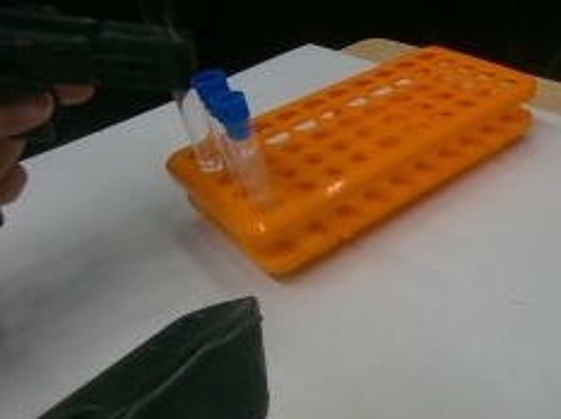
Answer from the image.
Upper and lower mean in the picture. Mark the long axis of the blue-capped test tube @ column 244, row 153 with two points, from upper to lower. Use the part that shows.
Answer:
column 224, row 91 and column 263, row 210
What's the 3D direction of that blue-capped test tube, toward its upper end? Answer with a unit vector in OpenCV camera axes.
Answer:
(-0.20, -0.76, -0.61)
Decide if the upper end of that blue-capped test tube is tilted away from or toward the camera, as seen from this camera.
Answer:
toward
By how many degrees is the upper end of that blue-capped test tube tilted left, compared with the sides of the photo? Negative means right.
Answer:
18
